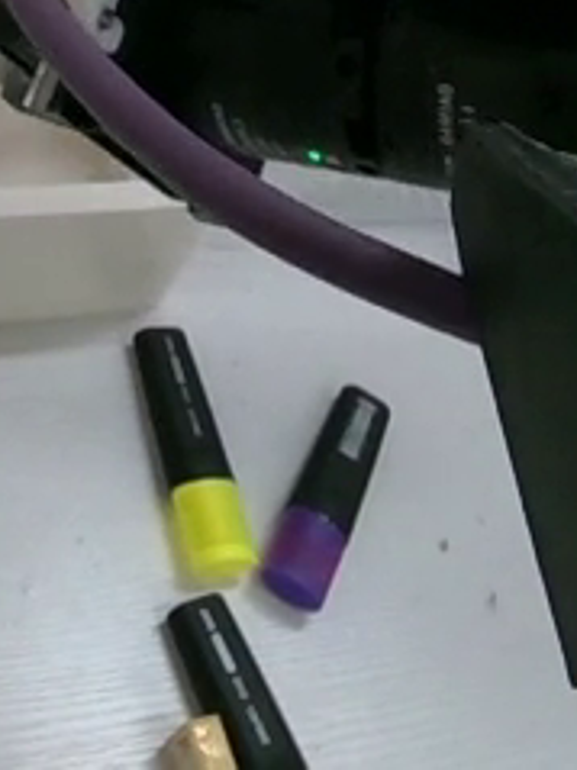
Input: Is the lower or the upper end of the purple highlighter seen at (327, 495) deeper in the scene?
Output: the upper end
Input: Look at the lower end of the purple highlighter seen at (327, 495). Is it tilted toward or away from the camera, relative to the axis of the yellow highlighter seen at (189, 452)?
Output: toward the camera
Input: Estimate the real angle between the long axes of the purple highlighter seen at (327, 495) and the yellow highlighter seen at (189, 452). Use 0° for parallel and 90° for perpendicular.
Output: 39 deg
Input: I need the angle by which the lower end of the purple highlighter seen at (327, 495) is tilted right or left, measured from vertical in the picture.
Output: 22 deg left
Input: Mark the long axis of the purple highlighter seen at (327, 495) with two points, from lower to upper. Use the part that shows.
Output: (285, 601) and (368, 393)
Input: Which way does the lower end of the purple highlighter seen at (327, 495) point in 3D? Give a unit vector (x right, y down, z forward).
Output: [-0.34, 0.67, -0.66]
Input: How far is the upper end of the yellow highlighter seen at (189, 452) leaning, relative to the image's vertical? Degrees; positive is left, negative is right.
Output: 15
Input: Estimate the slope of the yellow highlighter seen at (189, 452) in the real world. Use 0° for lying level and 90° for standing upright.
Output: 0 deg
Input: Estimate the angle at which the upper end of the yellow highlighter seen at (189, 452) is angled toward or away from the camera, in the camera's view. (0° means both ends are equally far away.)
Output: 25 deg away from the camera
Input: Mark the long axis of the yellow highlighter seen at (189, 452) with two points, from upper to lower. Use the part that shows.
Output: (156, 326) and (224, 586)
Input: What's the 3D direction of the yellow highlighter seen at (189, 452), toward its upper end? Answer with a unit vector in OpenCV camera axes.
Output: [-0.28, -0.85, 0.44]
